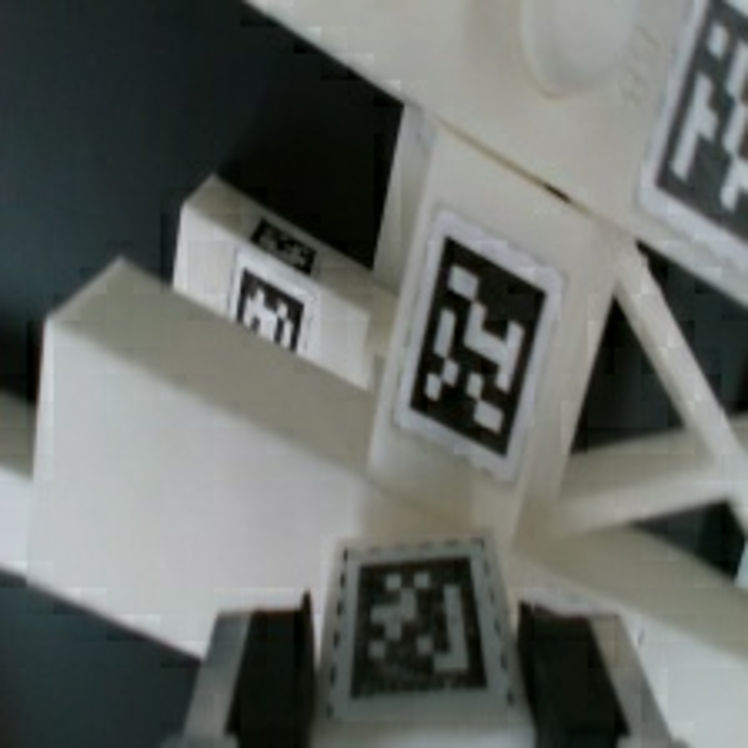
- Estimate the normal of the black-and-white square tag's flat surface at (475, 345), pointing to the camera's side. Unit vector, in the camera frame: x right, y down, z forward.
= x=0.01, y=0.30, z=-0.95
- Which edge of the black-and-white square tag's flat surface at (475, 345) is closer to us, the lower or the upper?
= the upper edge
